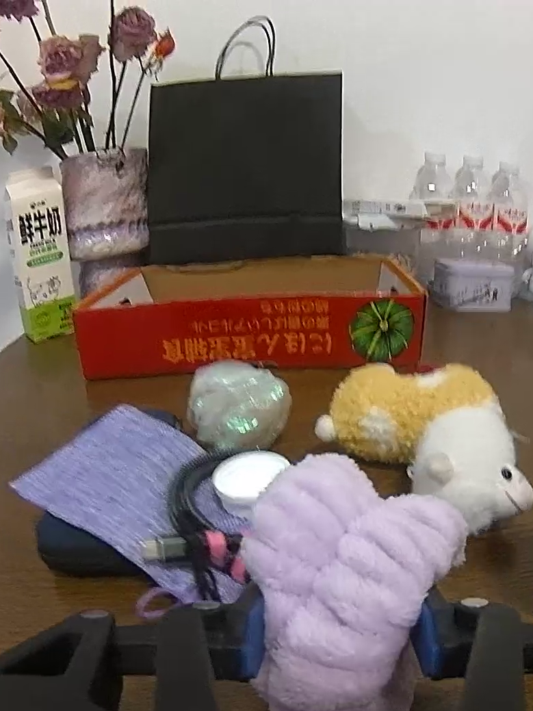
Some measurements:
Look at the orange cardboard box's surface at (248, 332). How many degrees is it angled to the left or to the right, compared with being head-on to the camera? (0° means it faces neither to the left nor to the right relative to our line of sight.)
left by 5 degrees
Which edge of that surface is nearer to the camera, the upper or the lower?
upper
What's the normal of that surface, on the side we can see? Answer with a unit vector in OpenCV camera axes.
[-0.05, 0.36, -0.93]
